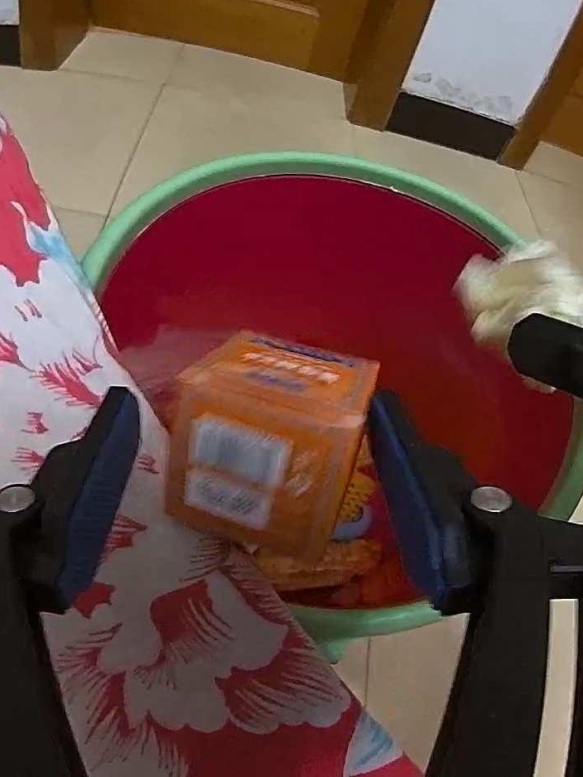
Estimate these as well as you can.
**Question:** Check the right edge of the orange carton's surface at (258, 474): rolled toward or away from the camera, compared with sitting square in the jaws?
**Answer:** toward

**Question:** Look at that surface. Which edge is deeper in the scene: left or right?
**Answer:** left

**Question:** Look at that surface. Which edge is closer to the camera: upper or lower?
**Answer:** upper

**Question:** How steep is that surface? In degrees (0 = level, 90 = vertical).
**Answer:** 54°

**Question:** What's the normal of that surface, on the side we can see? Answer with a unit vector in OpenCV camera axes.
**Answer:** x=-0.25, y=0.33, z=-0.91

